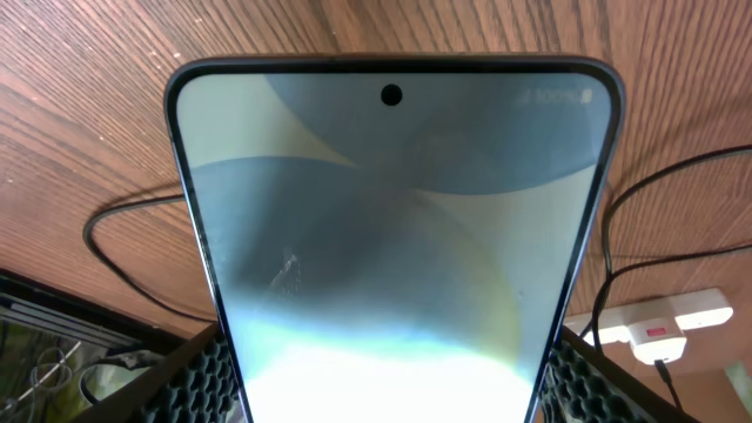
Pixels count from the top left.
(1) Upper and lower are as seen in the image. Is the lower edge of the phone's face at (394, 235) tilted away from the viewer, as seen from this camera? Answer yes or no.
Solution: Yes
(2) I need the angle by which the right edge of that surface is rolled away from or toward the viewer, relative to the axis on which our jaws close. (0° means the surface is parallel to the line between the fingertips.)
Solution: Toward the viewer by 1 degree
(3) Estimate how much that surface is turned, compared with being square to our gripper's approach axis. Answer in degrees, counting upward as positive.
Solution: -1
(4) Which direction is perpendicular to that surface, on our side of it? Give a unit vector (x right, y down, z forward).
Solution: (-0.03, 0.45, -0.89)
